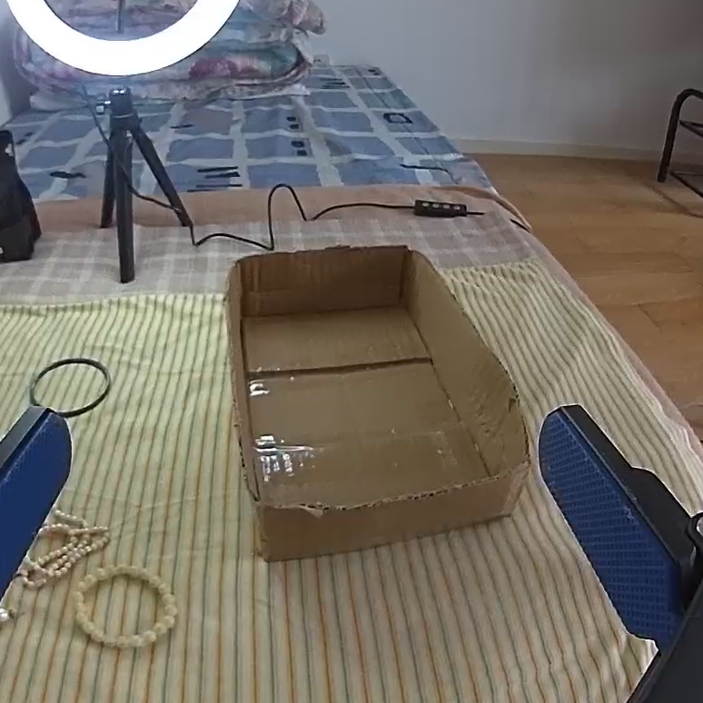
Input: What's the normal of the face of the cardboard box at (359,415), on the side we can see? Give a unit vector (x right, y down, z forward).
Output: (0.05, -0.77, -0.64)
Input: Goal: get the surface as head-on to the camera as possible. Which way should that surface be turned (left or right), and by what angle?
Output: Turn it left by 5°.
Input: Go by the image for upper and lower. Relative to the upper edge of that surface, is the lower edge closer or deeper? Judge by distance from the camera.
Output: Closer.
